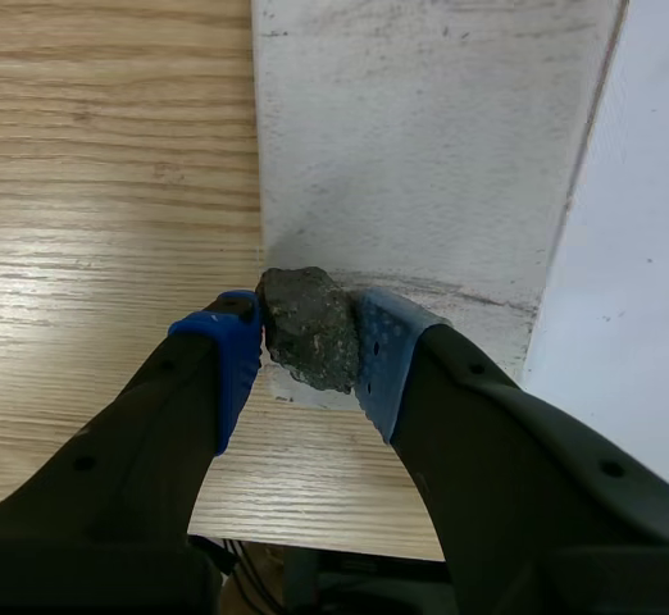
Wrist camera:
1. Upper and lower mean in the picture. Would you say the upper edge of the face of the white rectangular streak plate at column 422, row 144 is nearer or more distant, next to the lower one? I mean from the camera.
nearer
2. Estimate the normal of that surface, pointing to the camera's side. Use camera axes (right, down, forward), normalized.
(-0.01, 0.51, -0.86)
